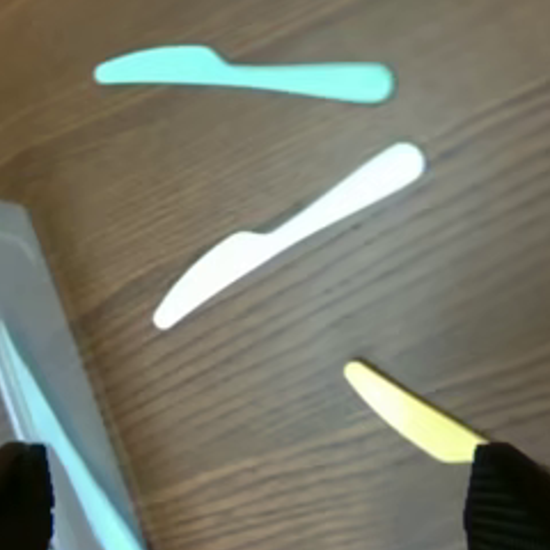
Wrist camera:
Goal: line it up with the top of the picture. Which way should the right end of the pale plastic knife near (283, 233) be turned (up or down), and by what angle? Turn it 30° down
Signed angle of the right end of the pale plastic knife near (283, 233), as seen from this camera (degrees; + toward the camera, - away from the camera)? 12
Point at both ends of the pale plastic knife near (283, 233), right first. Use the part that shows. (422, 153) and (146, 311)
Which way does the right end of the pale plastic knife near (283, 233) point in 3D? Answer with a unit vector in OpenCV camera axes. x=0.85, y=-0.47, z=-0.24
